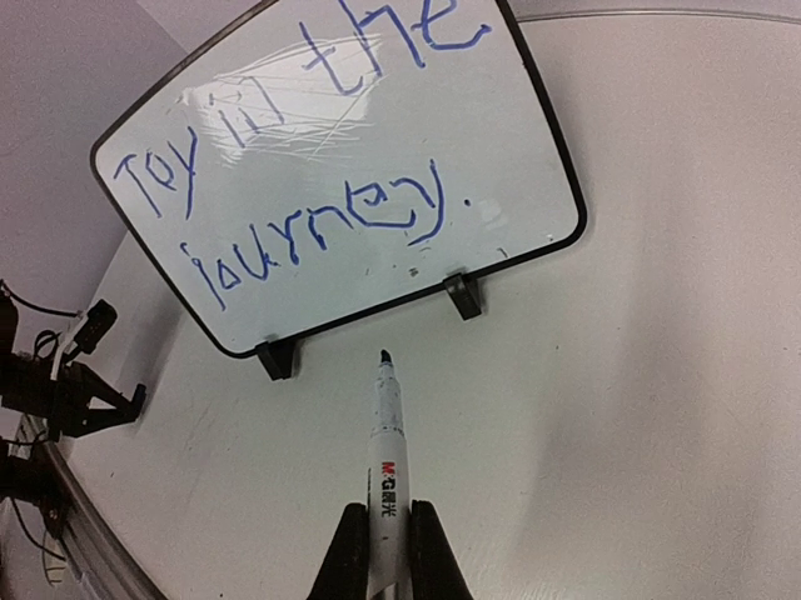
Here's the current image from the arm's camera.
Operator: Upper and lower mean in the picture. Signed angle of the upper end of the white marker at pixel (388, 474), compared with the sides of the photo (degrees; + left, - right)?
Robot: 1
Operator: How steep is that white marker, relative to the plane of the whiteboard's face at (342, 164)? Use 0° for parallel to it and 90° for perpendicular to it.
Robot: 79 degrees
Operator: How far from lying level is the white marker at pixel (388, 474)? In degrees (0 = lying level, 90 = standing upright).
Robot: 26 degrees
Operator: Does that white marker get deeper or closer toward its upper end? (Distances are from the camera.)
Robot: deeper
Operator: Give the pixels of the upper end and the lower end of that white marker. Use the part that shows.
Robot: (387, 350) and (390, 599)
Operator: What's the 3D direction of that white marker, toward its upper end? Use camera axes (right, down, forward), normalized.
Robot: x=-0.03, y=-0.52, z=0.86
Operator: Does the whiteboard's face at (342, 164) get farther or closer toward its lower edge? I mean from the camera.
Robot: farther
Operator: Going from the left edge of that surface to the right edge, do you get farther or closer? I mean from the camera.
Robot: closer
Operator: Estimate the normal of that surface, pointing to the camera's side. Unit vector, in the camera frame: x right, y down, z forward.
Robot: x=-0.12, y=0.61, z=-0.79
